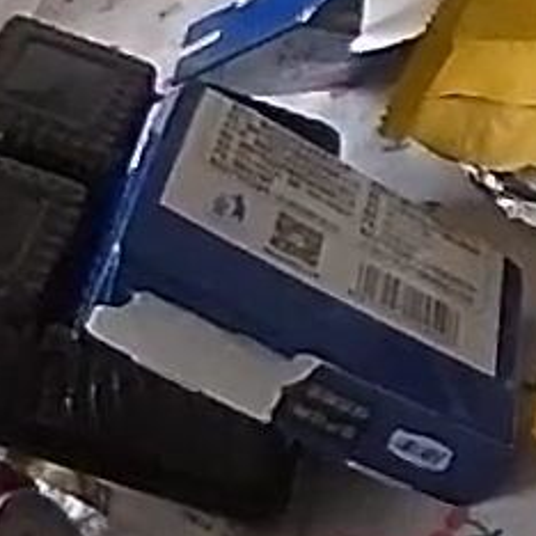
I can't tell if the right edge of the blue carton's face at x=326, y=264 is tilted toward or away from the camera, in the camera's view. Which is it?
away
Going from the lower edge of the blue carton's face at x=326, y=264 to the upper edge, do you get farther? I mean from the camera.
yes
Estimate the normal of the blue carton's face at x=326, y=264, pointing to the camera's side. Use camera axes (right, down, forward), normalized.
(0.41, -0.62, -0.67)
